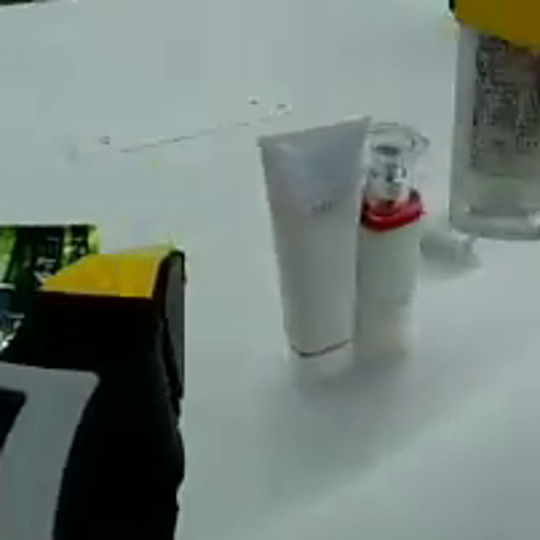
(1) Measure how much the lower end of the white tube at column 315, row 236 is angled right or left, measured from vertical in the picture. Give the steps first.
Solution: Ends: lower column 321, row 354; upper column 313, row 116
Result: 2 deg right.
